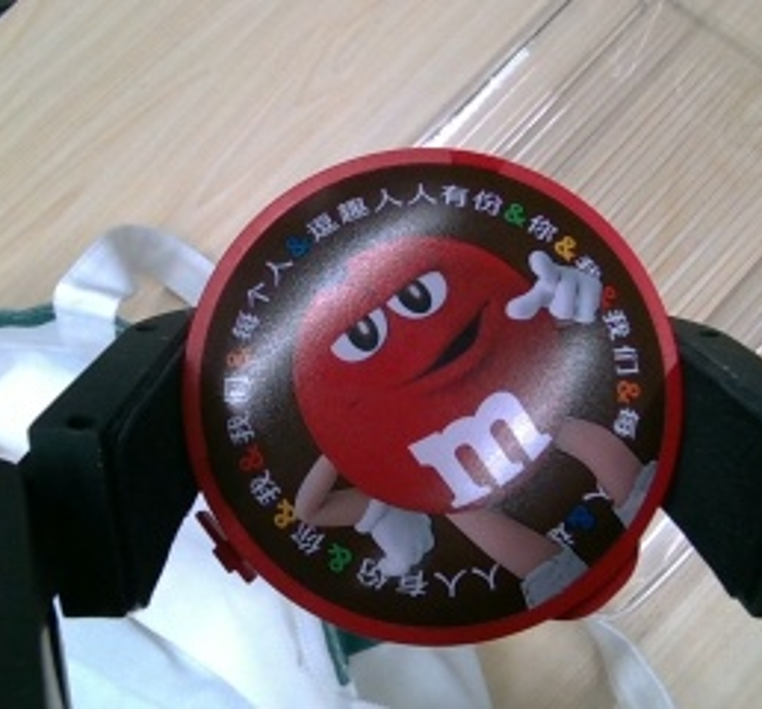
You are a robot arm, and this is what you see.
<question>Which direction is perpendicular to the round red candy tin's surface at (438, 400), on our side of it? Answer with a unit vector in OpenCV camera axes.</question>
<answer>[-0.02, -0.06, -1.00]</answer>
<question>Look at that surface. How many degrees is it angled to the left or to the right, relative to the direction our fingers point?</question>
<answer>to the left by 1°</answer>
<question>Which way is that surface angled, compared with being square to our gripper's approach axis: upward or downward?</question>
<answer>upward</answer>
